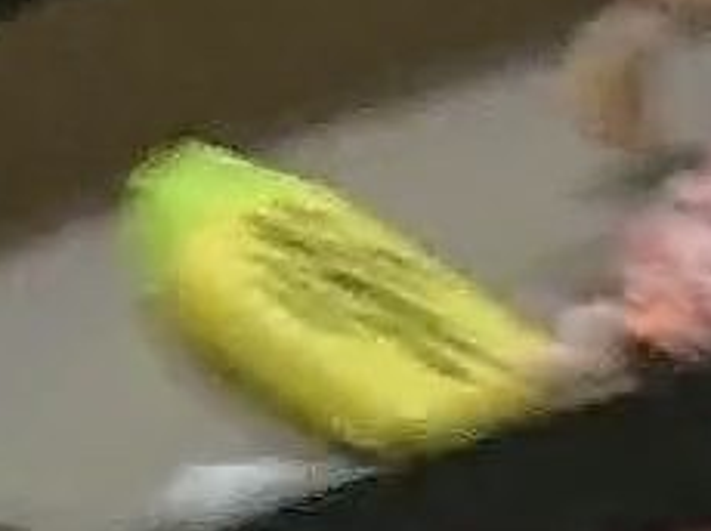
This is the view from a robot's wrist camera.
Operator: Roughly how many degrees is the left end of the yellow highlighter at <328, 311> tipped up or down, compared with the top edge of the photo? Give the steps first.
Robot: Ends: left <123, 193>; right <534, 435>
Result: up by 30 degrees
